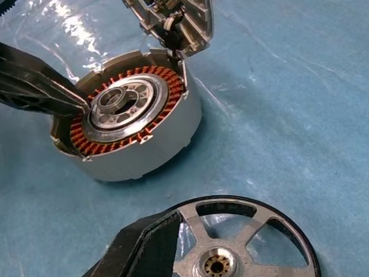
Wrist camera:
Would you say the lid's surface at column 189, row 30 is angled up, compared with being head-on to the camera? No
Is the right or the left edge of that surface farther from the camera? The left edge
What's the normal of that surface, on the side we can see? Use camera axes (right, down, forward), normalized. [-0.80, 0.45, -0.41]
